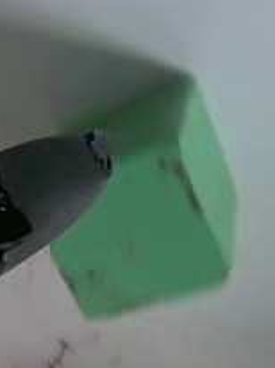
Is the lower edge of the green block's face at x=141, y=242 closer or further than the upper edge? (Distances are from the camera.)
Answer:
further
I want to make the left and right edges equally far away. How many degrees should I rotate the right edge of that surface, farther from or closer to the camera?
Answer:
turn it farther from the camera by 9°
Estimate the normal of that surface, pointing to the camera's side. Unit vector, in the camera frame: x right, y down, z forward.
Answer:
x=-0.14, y=0.42, z=-0.90
